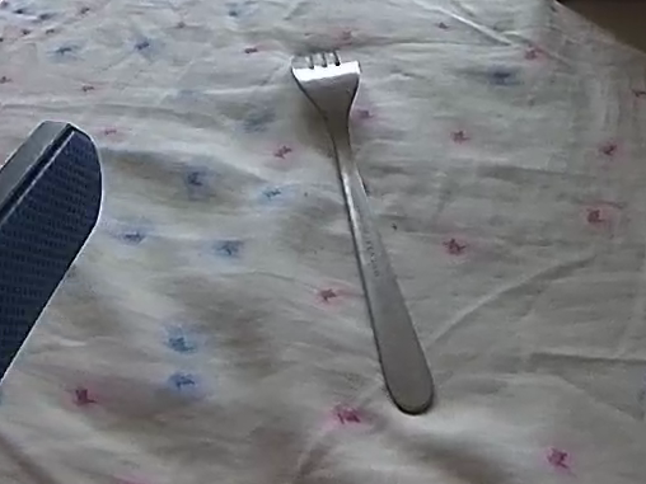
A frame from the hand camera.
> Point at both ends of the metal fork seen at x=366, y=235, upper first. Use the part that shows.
x=317, y=52 and x=419, y=414
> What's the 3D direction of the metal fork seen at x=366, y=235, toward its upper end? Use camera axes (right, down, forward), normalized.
x=-0.16, y=-0.76, z=0.63
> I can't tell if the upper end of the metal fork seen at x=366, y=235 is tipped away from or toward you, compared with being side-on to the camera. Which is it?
away from me
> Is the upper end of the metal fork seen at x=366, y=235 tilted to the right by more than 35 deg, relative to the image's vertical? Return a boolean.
false
